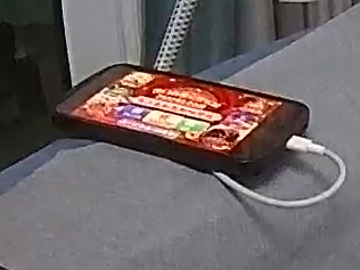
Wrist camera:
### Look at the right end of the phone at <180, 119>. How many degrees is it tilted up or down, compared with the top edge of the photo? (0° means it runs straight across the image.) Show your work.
Ends: right <303, 146>; left <58, 93>
Result: Down by 12°

